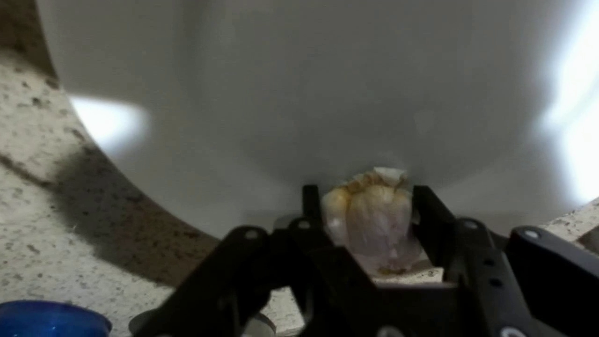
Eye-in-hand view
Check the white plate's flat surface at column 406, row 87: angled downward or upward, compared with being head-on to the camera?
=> down
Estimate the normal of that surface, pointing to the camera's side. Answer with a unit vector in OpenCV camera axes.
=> x=0.03, y=0.73, z=-0.68
